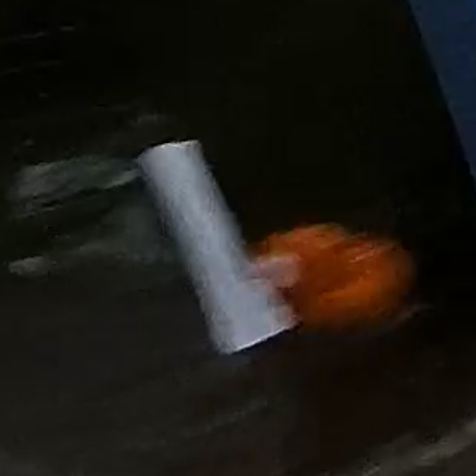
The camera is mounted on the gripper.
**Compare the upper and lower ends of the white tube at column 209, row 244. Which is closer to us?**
lower

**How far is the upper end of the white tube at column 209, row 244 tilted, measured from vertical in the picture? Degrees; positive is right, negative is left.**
-25

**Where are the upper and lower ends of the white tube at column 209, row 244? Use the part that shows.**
column 163, row 143 and column 257, row 344

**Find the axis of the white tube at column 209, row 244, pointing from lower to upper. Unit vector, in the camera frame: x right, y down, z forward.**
x=-0.36, y=-0.79, z=0.50

